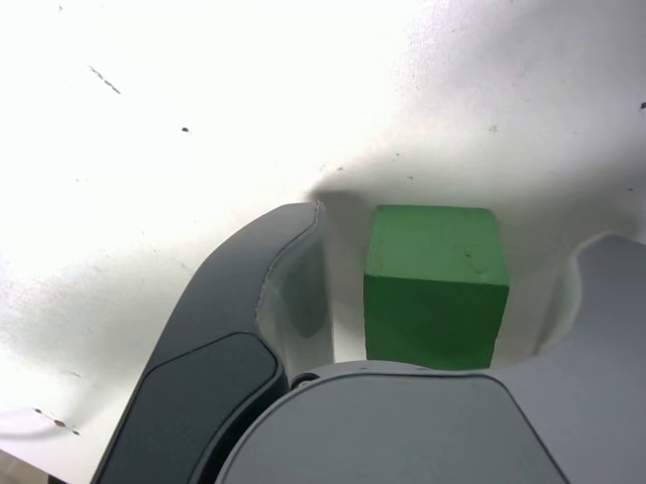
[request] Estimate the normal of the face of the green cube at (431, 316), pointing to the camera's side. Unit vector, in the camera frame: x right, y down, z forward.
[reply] [-0.20, 0.50, -0.84]
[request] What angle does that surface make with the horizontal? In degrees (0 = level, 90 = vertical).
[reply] 6°
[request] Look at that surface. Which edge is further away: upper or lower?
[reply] lower
